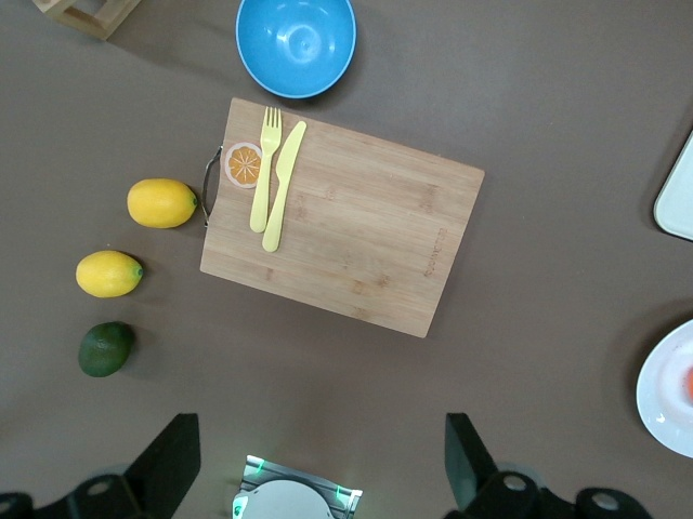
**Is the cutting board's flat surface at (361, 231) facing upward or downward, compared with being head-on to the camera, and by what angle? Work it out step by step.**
Normal (right, down, forward): [-0.09, 0.25, -0.96]
Result: down by 11 degrees

